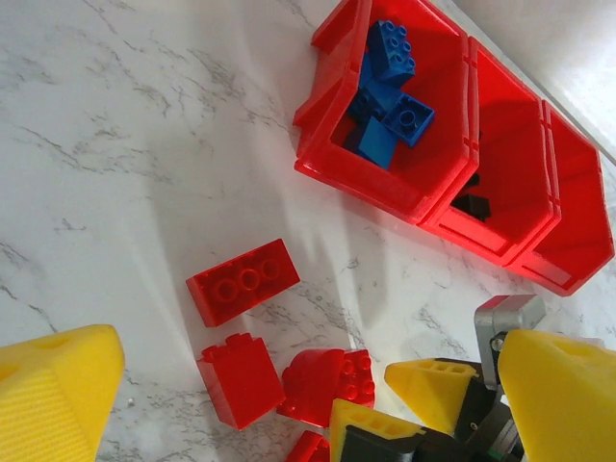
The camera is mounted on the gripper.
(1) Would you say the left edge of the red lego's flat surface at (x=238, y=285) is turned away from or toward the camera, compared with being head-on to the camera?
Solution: toward
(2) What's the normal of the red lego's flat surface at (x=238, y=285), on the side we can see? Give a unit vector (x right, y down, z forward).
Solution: (0.54, -0.26, -0.80)
